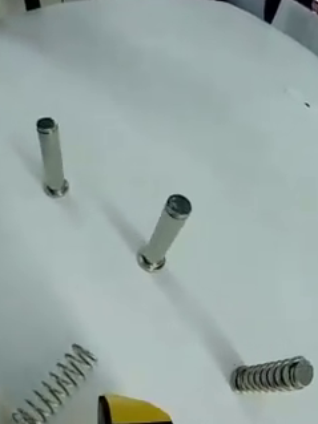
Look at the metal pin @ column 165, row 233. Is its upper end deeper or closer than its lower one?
closer

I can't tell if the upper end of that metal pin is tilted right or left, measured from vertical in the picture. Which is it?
right

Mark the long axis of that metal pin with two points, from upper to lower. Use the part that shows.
column 184, row 196 and column 144, row 269

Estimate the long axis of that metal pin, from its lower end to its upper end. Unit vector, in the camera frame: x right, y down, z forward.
[0.25, -0.55, -0.79]

